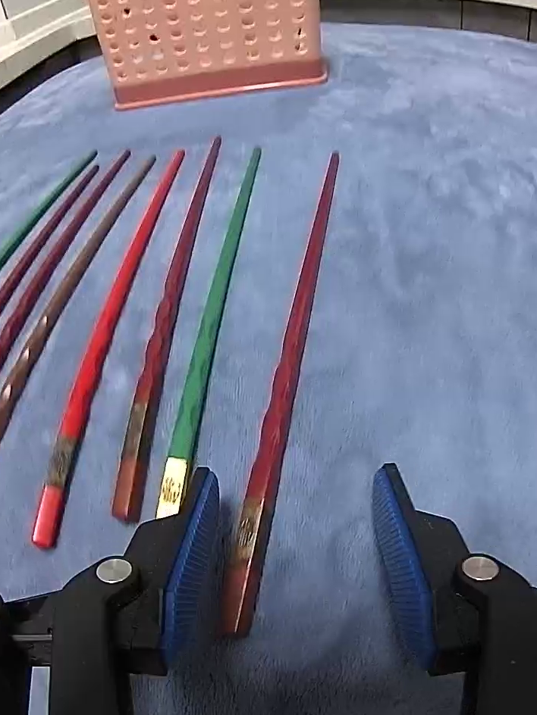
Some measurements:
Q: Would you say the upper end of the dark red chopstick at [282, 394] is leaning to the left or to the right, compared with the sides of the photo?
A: right
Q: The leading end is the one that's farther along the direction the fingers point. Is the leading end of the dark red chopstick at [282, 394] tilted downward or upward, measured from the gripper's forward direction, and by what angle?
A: 39° up
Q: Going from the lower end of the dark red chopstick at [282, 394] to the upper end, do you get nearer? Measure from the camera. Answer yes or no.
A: no
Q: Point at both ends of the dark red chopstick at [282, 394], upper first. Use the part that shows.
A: [336, 153] and [230, 635]
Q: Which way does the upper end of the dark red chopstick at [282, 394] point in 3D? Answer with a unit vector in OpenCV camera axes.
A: (0.20, -0.78, 0.59)
